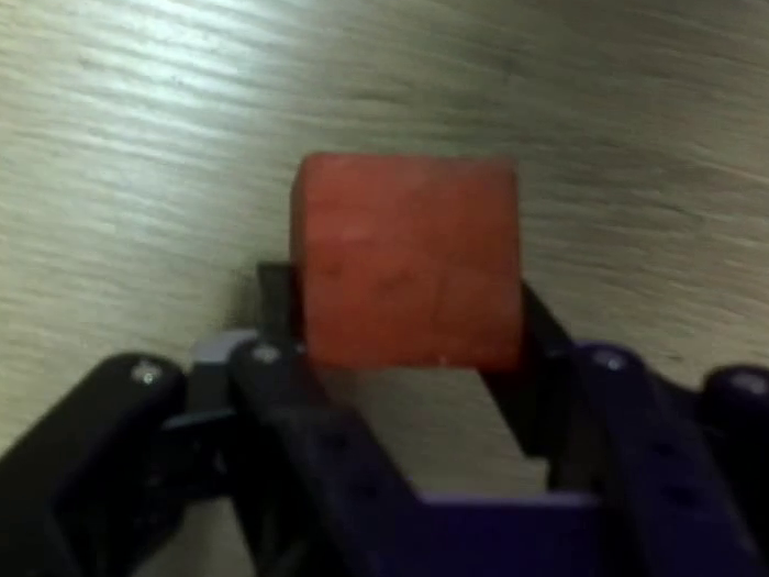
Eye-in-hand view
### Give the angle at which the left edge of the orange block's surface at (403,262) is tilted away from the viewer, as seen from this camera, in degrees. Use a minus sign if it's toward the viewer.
-12

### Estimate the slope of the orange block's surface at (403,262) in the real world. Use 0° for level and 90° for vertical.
11 degrees

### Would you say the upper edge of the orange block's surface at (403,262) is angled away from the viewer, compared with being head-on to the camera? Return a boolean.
true

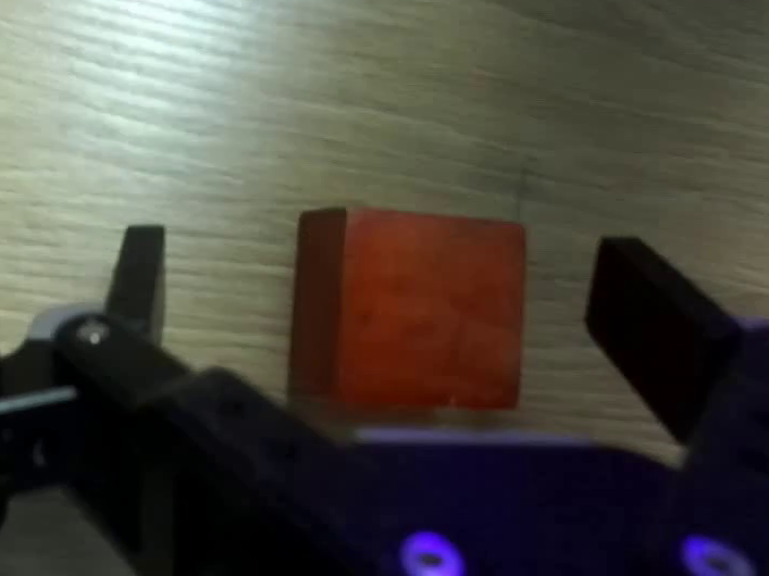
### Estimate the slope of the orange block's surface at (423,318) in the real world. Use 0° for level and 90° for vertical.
1 degree

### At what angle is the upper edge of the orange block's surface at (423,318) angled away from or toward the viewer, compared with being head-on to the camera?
3 degrees toward

